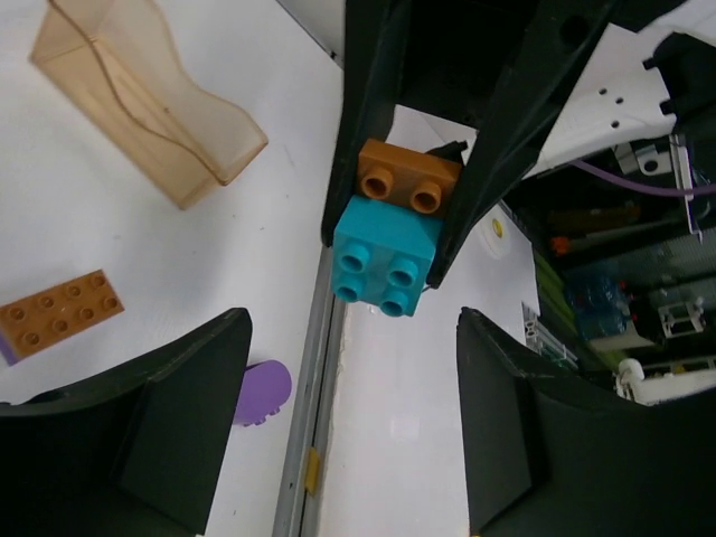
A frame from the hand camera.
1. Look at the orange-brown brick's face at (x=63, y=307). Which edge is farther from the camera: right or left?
right
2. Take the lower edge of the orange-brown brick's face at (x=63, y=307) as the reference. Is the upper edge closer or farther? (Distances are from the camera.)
farther
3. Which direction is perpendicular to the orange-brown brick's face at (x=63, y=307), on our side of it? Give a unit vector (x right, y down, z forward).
(0.72, -0.33, -0.61)
